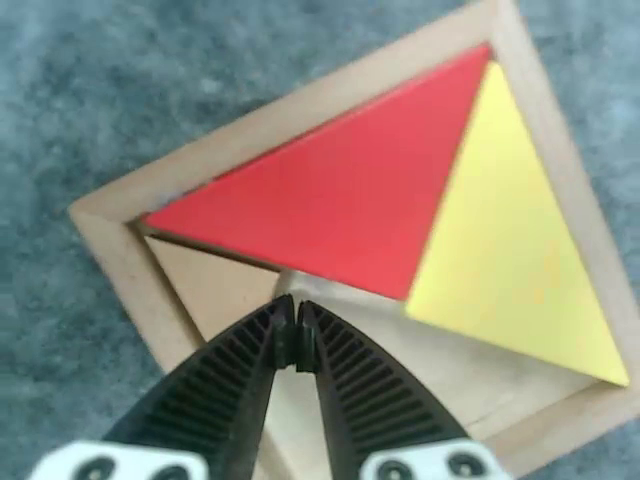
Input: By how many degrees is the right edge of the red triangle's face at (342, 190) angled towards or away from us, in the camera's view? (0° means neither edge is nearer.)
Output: 8 degrees away
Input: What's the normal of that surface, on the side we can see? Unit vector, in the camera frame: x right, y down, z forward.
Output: [0.09, 0.11, -0.99]
